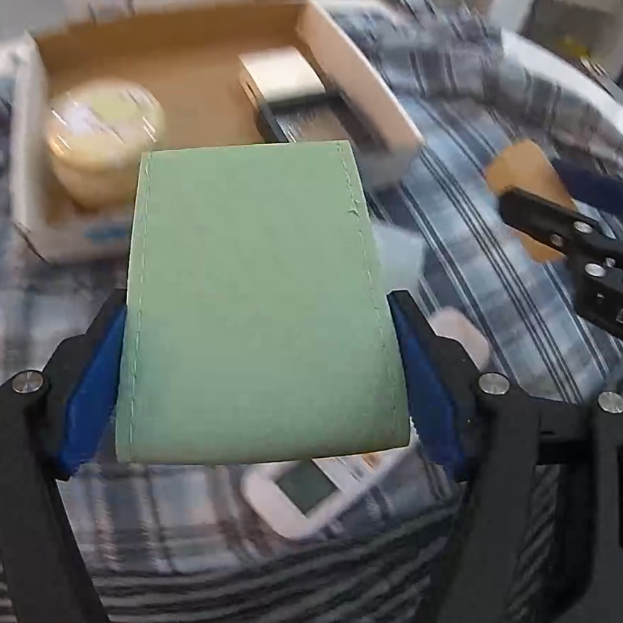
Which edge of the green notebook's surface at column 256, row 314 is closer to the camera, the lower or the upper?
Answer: The lower edge
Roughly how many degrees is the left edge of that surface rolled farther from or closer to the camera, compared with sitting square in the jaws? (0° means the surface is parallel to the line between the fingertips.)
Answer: Farther from the camera by 1°
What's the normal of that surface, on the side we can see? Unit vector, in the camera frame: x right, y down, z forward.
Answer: (0.09, -0.35, -0.93)
